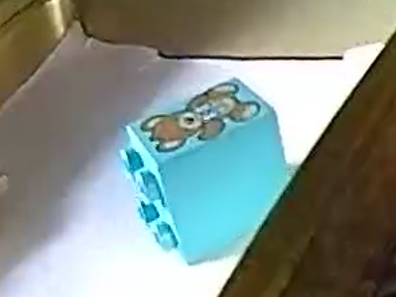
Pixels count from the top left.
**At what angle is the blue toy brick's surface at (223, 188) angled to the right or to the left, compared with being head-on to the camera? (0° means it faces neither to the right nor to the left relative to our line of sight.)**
22 deg to the right

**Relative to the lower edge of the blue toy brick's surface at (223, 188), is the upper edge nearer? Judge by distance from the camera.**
yes

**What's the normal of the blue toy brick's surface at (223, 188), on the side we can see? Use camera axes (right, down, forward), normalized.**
[0.32, 0.28, -0.91]

